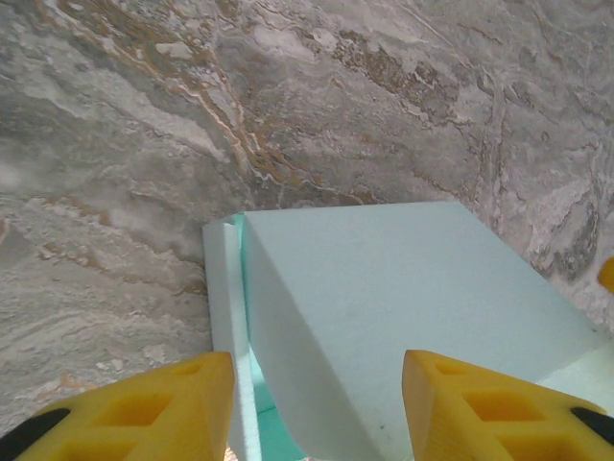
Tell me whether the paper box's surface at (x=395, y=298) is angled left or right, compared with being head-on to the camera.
Right.
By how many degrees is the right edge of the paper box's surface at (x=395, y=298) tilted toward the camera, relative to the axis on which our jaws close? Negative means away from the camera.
-19
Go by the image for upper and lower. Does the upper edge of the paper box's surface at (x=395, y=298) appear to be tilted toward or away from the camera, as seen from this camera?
Away.
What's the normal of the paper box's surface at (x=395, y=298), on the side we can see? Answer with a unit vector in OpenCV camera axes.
(0.30, -0.73, -0.62)
